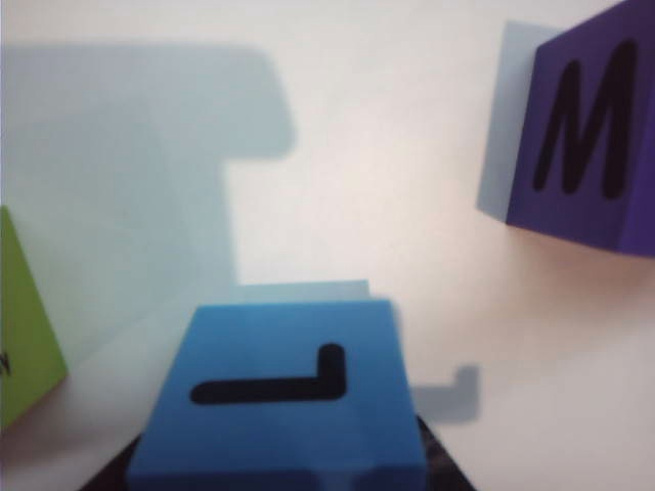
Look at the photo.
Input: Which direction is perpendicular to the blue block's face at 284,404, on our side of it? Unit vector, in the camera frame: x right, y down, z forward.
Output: (-0.02, -0.91, -0.42)
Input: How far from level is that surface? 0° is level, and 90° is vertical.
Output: 75 degrees.
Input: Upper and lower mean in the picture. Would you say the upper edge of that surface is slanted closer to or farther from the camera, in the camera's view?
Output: Farther.
